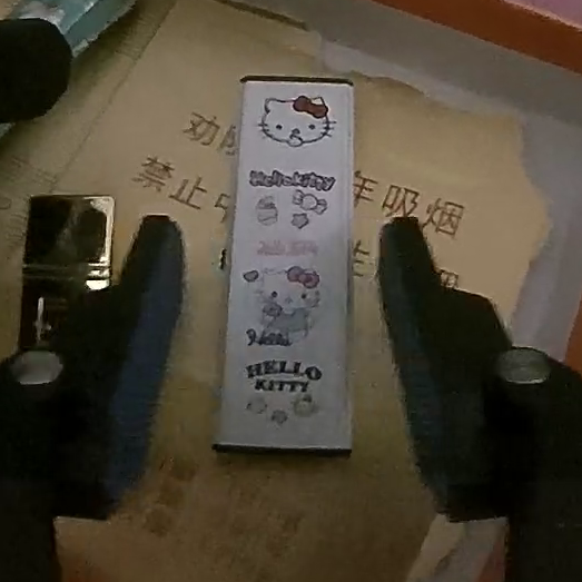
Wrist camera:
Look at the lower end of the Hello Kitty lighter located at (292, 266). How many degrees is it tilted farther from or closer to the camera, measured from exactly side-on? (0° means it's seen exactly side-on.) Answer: Closer to the camera by 16°.
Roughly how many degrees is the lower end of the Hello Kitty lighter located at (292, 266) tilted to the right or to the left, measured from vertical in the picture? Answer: To the left by 2°.
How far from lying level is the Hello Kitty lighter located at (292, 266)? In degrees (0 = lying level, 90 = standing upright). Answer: 0°.
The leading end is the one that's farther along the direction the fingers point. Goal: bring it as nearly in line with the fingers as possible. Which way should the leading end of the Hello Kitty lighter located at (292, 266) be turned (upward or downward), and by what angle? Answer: Turn it downward by 42°.
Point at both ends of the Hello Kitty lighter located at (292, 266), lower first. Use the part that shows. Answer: (285, 452) and (298, 78)
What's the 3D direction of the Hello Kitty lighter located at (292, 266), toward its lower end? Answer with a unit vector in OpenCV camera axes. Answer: (-0.03, 0.97, -0.23)
